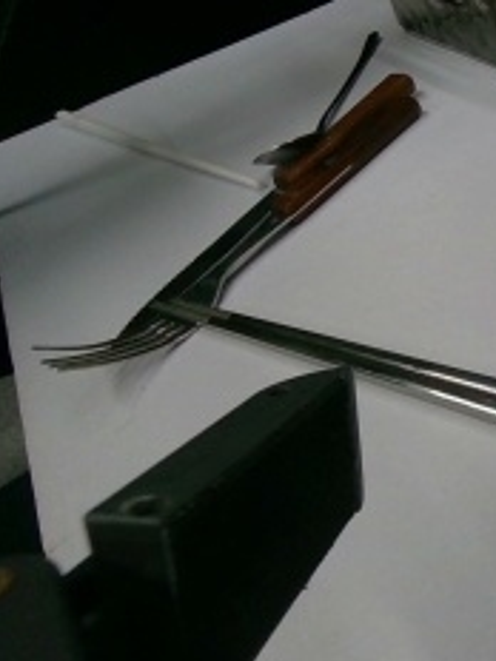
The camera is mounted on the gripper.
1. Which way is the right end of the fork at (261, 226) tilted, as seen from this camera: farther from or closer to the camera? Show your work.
Ends: right (415, 86); left (86, 389)
Axis, left to right (right, down, forward): (0.64, -0.74, 0.22)
Result: farther
